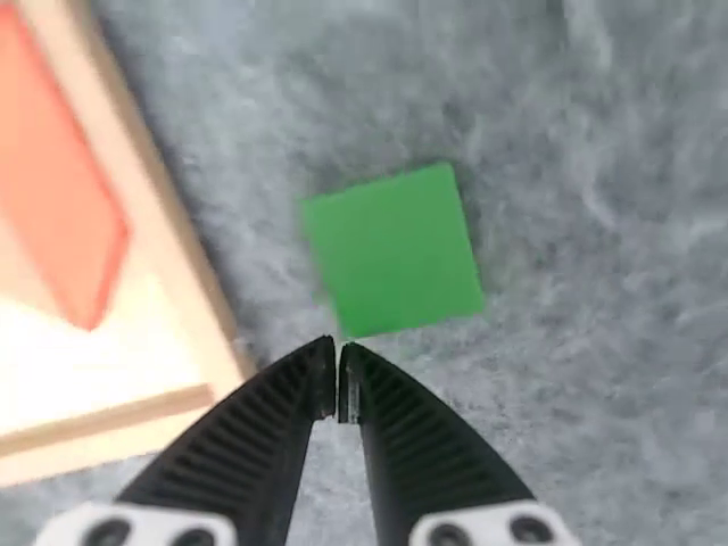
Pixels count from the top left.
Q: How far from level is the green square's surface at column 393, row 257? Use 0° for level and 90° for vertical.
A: 1 degree.
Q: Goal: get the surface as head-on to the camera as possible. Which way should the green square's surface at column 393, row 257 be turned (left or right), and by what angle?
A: Turn it right by 2 degrees.
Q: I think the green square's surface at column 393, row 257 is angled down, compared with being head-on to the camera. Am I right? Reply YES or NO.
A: YES
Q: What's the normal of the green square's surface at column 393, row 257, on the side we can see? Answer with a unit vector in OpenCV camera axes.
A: x=-0.09, y=0.33, z=-0.94
